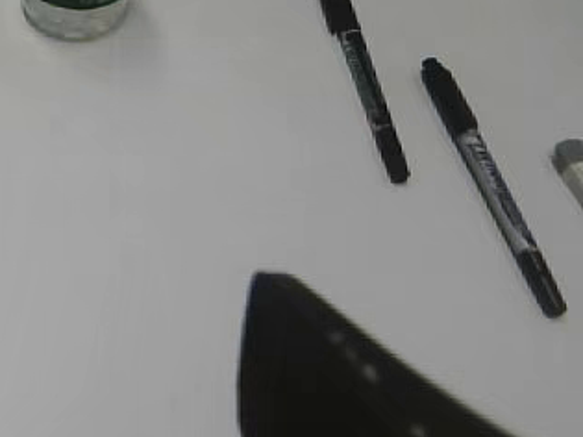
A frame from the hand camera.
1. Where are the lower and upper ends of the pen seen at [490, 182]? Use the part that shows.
[558, 316] and [427, 59]
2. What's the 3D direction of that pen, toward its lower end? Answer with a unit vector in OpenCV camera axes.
[0.25, 0.84, -0.49]
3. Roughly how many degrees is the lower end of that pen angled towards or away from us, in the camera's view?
28° towards us
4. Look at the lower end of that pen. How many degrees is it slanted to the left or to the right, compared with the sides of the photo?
27° to the right
